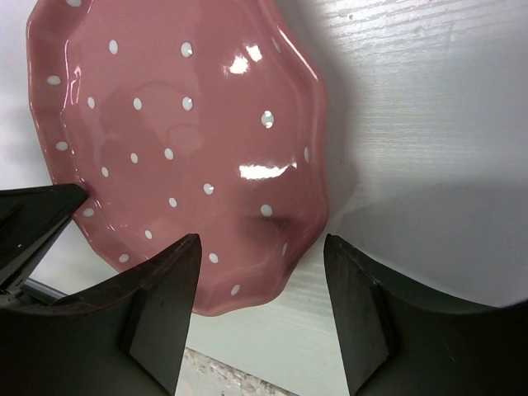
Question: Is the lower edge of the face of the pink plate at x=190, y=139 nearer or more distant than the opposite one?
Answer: more distant

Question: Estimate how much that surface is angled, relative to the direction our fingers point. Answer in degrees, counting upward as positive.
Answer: 28

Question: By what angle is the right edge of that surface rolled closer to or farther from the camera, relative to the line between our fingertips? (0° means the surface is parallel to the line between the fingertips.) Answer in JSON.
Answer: {"direction": "closer", "degrees": 28}

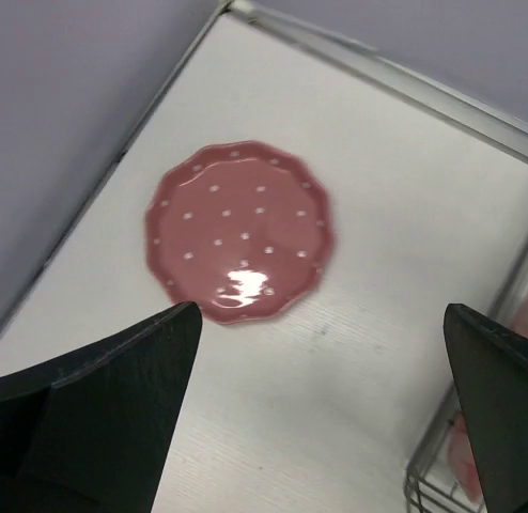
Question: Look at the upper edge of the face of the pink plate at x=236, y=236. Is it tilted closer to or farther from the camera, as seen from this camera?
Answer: farther

